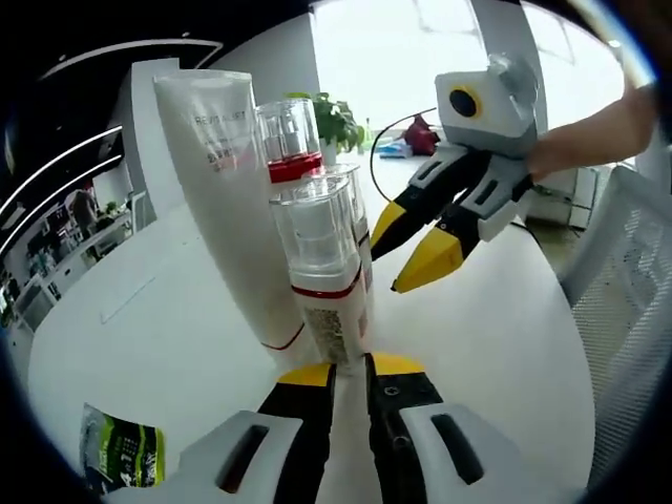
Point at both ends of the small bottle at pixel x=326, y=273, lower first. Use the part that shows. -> x=346, y=364 and x=308, y=180
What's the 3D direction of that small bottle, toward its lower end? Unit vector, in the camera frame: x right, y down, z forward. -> (0.15, 0.88, 0.45)
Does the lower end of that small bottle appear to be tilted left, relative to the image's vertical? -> No
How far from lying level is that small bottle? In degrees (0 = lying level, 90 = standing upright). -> 86°
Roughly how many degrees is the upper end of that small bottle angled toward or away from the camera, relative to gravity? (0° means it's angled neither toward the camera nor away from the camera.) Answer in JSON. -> {"direction": "away", "degrees": 4}
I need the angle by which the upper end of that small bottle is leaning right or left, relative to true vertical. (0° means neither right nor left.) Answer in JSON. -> {"direction": "none", "degrees": 0}
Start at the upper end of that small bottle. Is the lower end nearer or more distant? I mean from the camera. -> More distant
